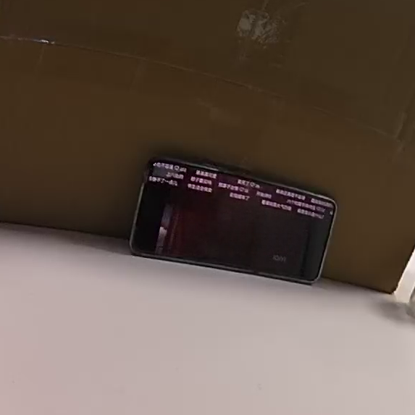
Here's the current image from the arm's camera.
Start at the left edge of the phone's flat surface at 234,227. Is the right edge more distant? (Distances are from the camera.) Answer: Yes.
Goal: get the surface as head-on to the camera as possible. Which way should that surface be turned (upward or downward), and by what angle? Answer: Turn it upward by 5 degrees.
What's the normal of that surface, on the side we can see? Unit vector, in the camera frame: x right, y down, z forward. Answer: x=0.26, y=0.05, z=-0.96
